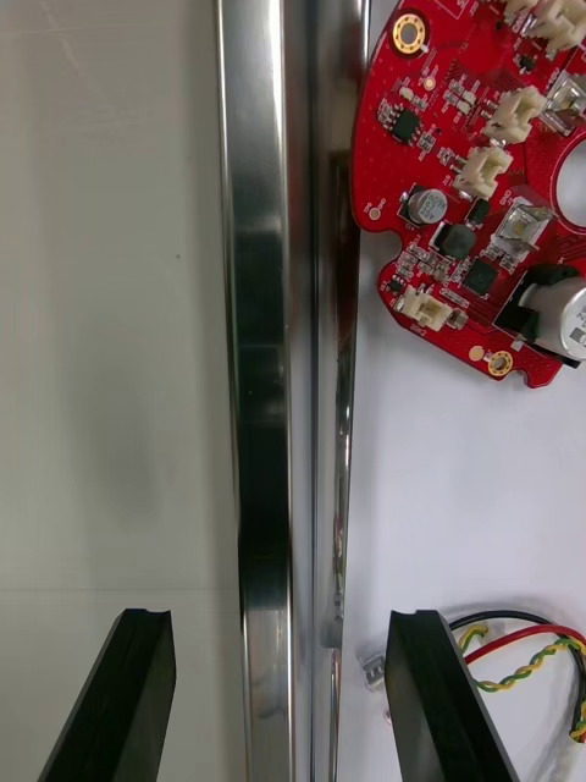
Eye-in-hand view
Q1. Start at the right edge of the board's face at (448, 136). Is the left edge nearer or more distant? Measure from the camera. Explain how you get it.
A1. Normal (right, down, forward): x=0.17, y=0.33, z=-0.93
Result: Nearer.

